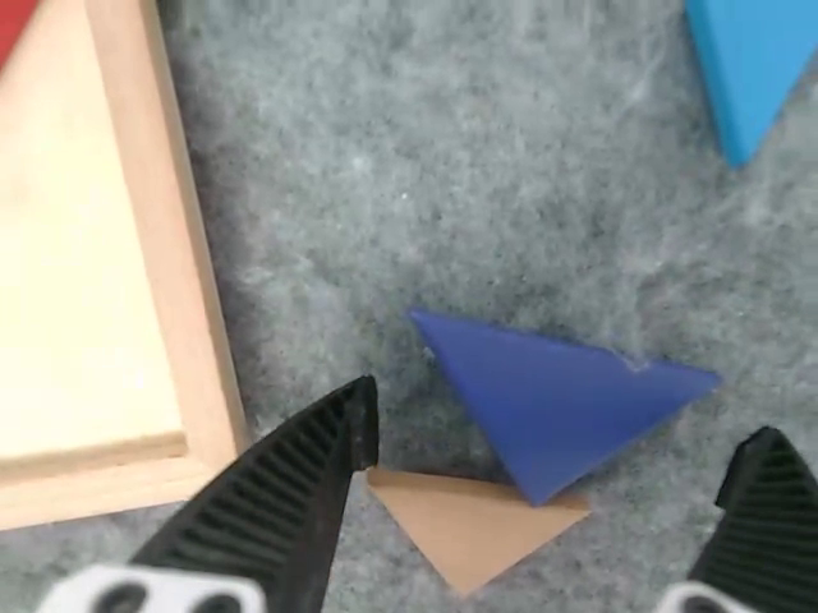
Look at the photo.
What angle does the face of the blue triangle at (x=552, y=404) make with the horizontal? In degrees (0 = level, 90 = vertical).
3 degrees.
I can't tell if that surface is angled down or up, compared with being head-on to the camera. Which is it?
Down.
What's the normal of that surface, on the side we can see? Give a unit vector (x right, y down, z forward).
[-0.02, 0.12, -0.99]
